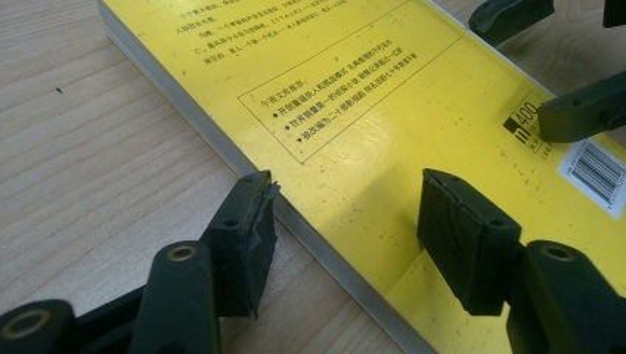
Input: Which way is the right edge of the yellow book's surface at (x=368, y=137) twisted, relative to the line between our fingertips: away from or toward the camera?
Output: away
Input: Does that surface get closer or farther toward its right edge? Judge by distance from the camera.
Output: farther
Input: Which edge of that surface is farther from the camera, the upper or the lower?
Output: upper
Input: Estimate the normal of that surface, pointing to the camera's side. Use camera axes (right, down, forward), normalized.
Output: x=0.22, y=-0.45, z=-0.86
